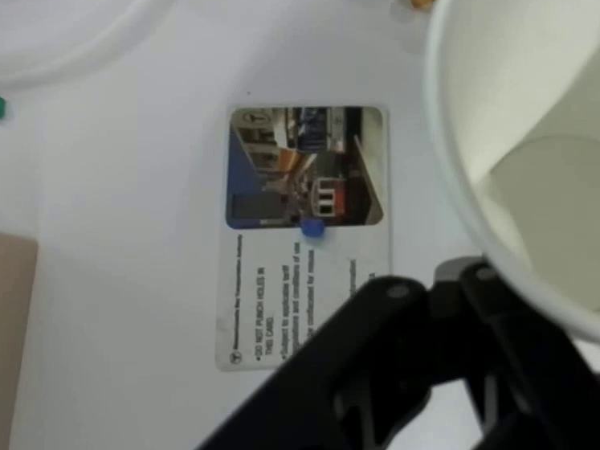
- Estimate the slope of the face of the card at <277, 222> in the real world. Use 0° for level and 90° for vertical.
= 1 deg
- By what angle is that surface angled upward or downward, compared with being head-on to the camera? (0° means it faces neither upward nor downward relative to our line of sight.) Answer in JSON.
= {"direction": "up", "degrees": 7}
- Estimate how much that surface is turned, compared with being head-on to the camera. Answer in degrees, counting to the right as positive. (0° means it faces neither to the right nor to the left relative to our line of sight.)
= -12
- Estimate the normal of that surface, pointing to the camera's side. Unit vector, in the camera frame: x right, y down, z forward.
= (-0.18, -0.12, -0.98)
